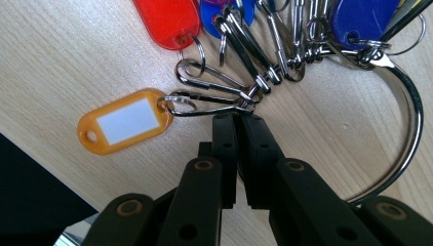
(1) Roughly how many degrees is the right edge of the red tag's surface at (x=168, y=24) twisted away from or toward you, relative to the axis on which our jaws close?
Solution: 2 degrees toward me
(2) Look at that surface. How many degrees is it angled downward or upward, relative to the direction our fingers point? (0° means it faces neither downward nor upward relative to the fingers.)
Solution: 2 degrees downward
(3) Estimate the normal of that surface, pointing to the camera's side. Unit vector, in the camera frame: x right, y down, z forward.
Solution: (-0.03, 0.35, -0.94)
